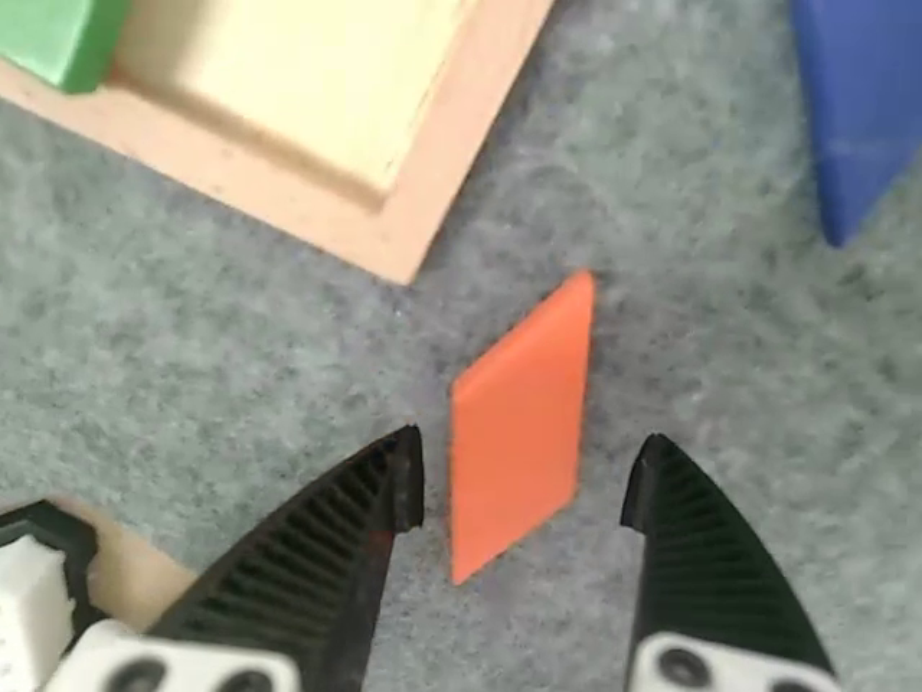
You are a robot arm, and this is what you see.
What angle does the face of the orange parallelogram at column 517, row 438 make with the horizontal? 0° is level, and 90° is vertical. 10 deg
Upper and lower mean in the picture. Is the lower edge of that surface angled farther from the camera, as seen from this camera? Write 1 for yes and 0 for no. 1
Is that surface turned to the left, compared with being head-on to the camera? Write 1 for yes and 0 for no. 0
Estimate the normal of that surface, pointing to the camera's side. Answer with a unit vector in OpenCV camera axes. (0.14, 0.46, -0.88)
